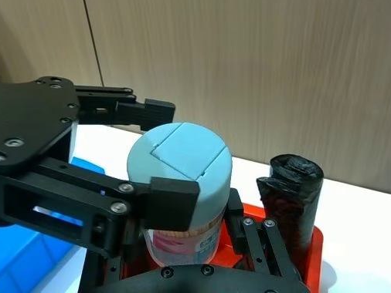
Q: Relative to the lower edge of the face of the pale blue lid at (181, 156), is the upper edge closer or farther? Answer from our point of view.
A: Farther
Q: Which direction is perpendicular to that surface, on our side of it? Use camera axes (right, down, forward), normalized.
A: (0.02, -0.65, -0.76)
